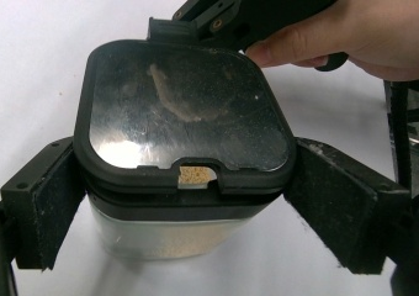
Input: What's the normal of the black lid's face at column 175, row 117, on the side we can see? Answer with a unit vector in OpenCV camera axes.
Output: x=0.27, y=-0.52, z=-0.81
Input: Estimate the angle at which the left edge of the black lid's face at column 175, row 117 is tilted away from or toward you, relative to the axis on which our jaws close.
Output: Toward by 6°.
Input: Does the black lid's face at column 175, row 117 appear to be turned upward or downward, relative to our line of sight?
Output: Up.
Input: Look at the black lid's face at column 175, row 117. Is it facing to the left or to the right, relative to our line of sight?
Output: Right.
